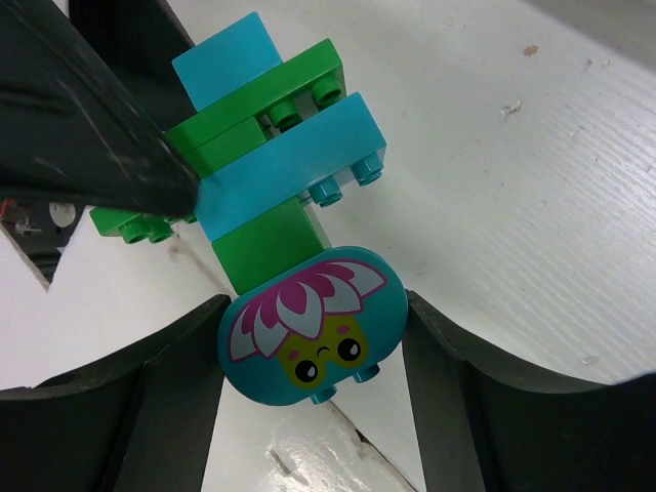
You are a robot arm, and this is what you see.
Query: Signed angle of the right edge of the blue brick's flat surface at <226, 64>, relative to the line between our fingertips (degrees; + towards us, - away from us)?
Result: 4
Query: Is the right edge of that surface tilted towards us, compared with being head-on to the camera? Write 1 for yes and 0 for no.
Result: 1
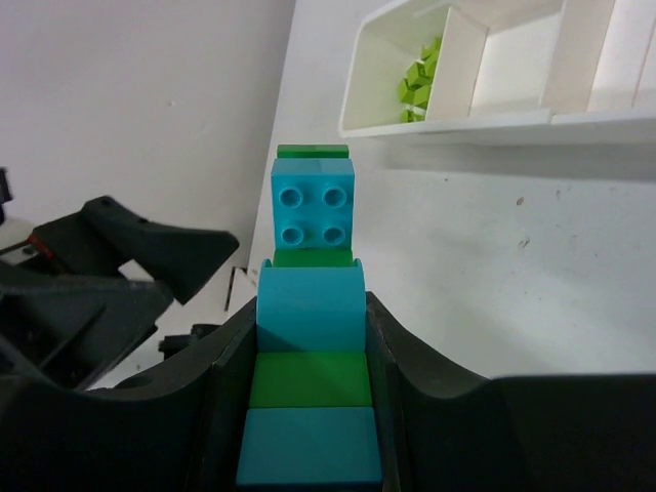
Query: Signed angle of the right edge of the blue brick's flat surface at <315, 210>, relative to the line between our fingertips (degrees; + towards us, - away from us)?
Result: -4
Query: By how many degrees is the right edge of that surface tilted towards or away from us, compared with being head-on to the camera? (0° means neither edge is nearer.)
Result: 2 degrees away
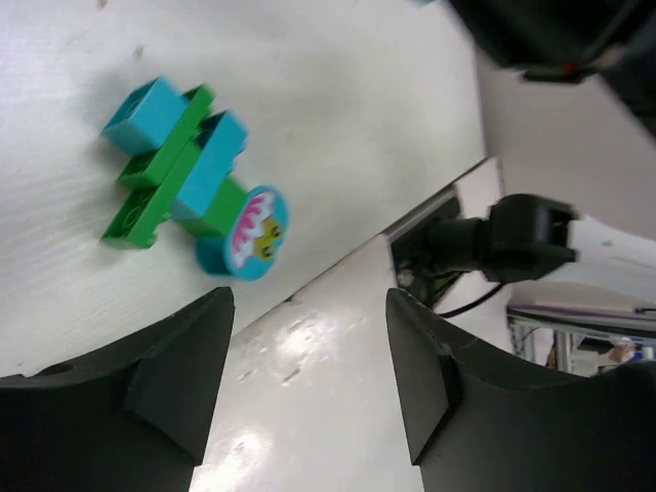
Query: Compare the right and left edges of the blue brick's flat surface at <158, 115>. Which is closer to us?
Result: Left
